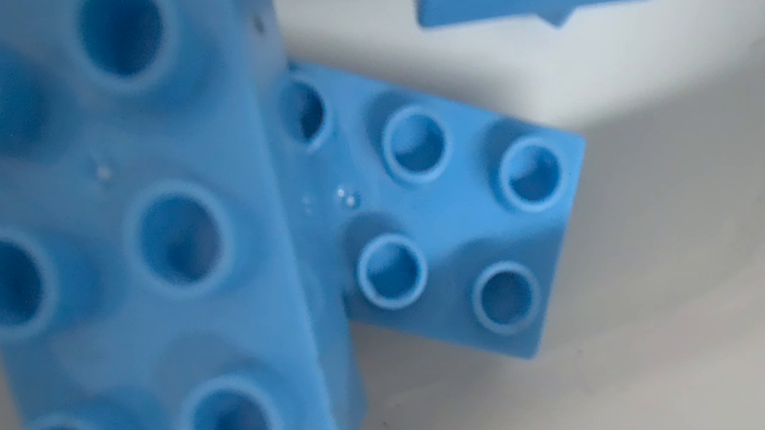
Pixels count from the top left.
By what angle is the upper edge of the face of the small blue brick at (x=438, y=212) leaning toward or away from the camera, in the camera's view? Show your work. Normal (right, down, forward): [0.02, -0.10, -0.99]
Result: away by 6°
